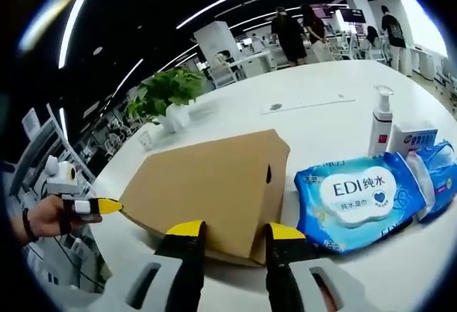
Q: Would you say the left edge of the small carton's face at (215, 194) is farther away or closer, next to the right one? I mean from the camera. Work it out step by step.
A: Normal (right, down, forward): [-0.44, -0.65, -0.62]
Result: farther away
